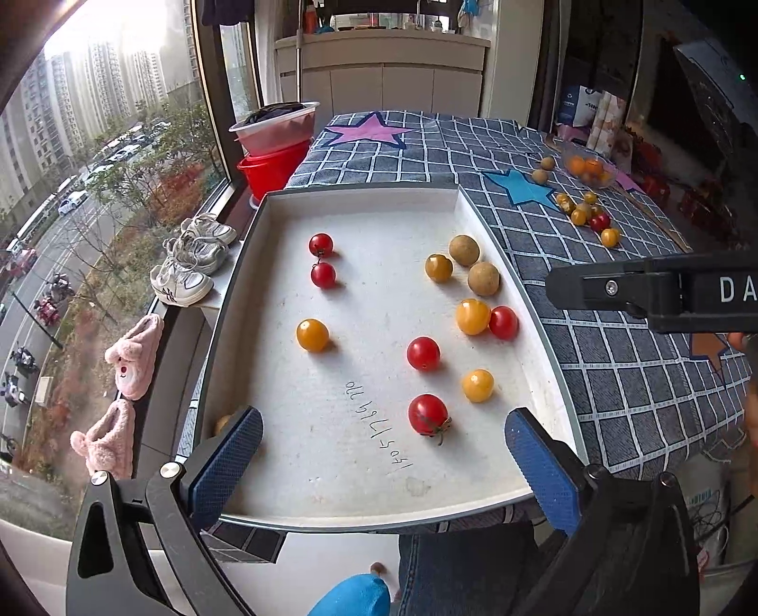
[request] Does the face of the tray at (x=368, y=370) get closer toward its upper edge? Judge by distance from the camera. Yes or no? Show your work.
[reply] Normal (right, down, forward): x=0.01, y=-0.64, z=-0.77
Result: no
